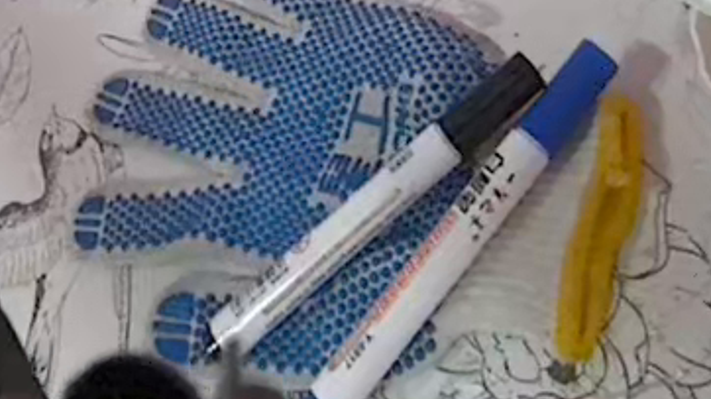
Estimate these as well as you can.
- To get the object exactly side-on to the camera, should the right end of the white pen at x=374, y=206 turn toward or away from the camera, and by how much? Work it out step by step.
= Ends: right x=534, y=64; left x=211, y=350
Axis, left to right (right, down, forward): (0.76, -0.62, -0.19)
Result: turn it 11 deg away from the camera
